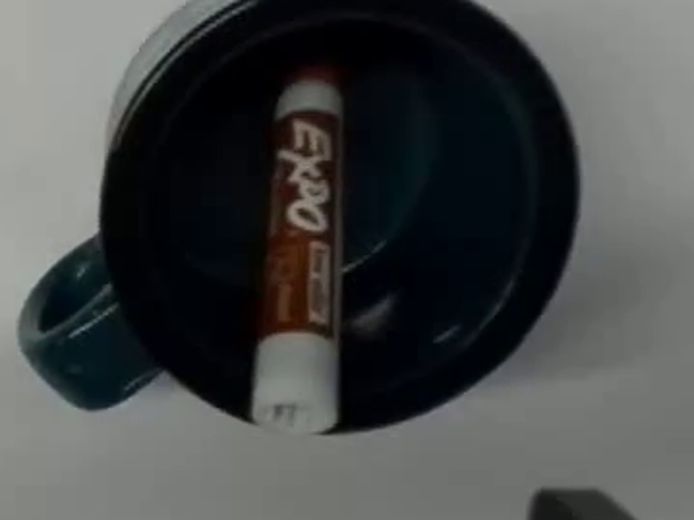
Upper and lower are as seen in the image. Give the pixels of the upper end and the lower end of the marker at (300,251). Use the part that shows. (309,66) and (292,431)
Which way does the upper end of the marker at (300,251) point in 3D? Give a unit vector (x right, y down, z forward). x=0.01, y=-0.83, z=0.56
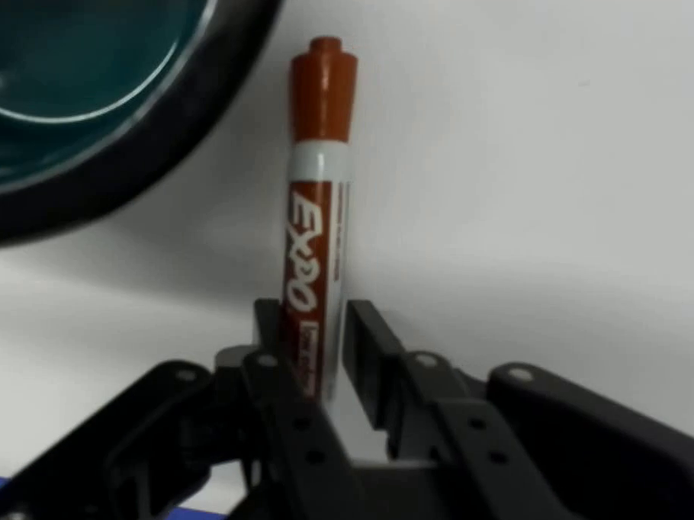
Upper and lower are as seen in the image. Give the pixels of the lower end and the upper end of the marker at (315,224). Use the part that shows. (305,400) and (327,36)
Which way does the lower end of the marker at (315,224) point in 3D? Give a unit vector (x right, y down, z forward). x=-0.06, y=0.99, z=0.08
